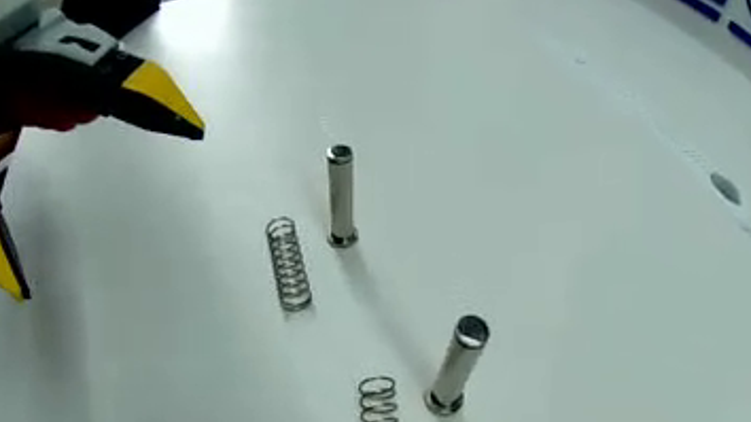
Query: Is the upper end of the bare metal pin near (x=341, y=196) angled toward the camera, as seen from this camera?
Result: yep
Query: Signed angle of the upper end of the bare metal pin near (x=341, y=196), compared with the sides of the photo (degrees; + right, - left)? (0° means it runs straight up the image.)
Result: -2
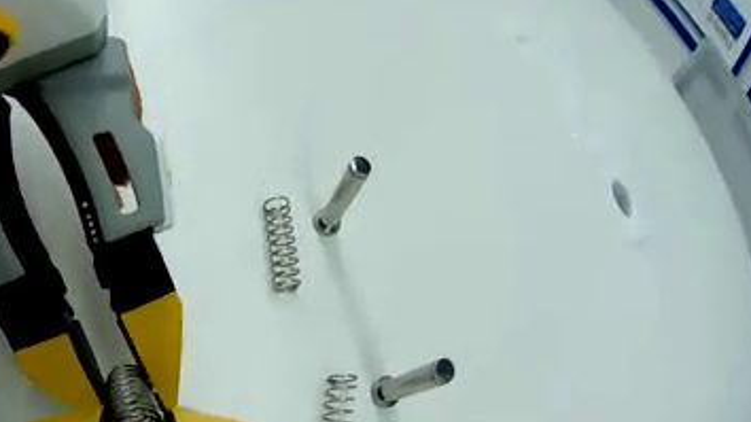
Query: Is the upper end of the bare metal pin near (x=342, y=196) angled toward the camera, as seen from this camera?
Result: yep
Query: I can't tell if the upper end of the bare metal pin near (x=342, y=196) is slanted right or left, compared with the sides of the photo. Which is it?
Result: right
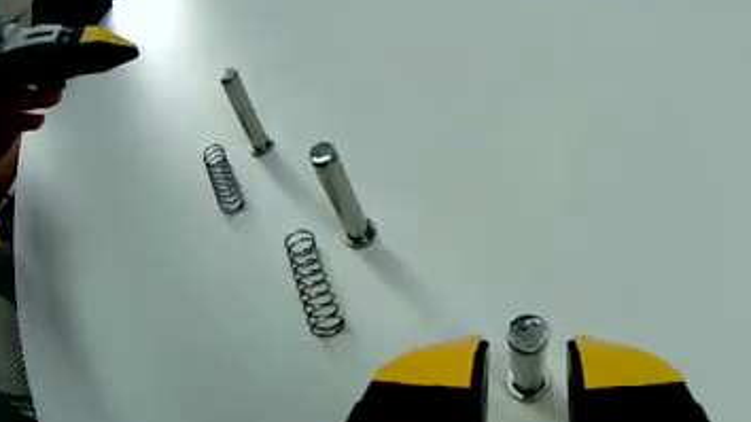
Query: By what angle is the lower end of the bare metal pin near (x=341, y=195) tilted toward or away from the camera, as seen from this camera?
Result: 48 degrees away from the camera
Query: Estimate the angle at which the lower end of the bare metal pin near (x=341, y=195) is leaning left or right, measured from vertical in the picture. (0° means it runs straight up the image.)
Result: 26 degrees right
